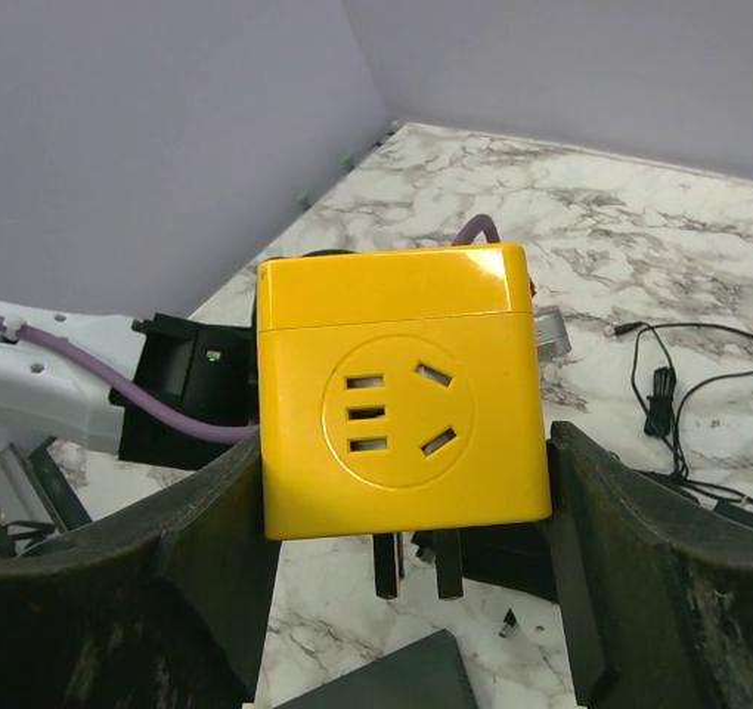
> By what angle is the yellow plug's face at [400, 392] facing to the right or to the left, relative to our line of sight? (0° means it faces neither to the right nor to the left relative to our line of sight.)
To the left by 4°.
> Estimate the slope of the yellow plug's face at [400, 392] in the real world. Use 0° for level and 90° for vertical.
35°.
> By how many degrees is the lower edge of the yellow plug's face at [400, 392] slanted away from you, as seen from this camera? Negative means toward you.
-5
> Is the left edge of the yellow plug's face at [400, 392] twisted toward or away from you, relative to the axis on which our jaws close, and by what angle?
Toward me by 2°.
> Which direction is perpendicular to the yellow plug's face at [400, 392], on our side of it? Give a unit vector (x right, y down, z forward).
(-0.11, -0.16, -0.98)
